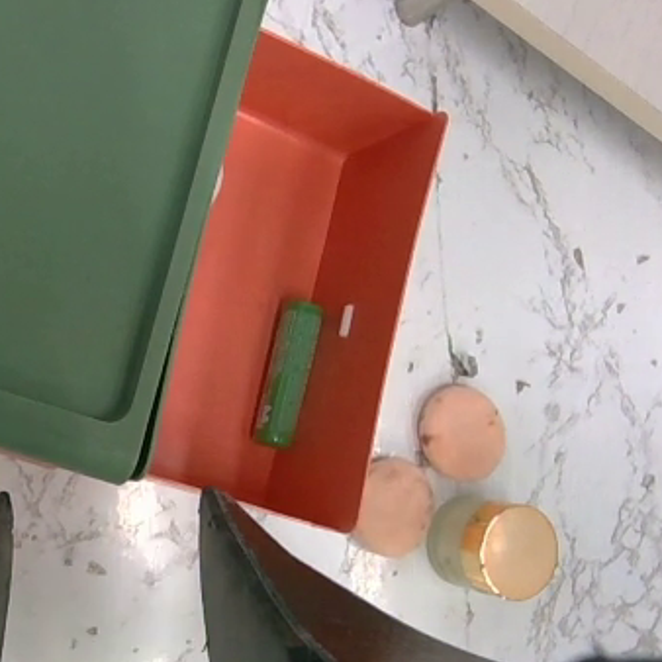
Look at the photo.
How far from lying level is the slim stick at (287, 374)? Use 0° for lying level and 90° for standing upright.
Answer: 2°
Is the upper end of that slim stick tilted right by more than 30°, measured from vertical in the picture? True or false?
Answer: false
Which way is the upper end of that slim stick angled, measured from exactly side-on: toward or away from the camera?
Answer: away
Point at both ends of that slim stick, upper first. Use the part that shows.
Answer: (304, 300) and (270, 446)
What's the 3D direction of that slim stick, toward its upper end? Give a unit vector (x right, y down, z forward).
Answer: [0.20, -0.96, 0.21]
